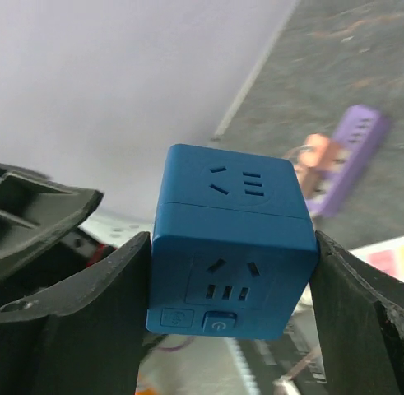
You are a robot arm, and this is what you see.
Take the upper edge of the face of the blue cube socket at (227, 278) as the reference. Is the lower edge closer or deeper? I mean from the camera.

Deeper

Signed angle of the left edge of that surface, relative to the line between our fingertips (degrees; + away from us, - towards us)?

-4

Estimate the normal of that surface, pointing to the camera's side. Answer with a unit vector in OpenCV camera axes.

[-0.02, 0.56, -0.83]

